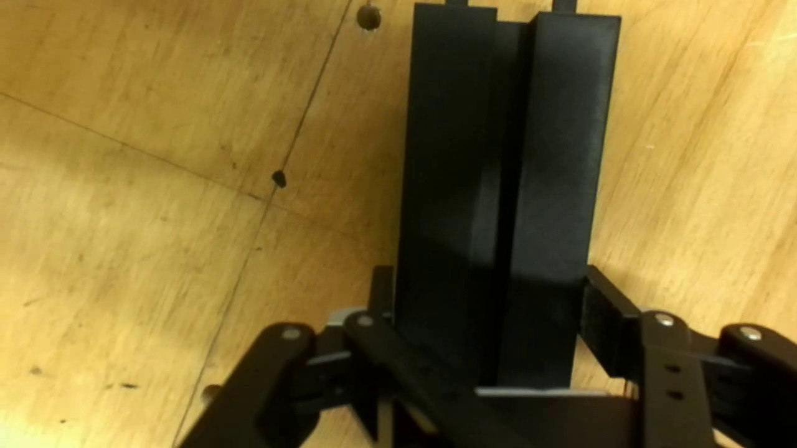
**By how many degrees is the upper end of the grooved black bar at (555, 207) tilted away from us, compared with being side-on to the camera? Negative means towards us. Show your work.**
Ends: upper (579, 11); lower (532, 391)
Axis, lower to upper (right, down, forward): x=0.06, y=-0.98, z=-0.18
Result: -8

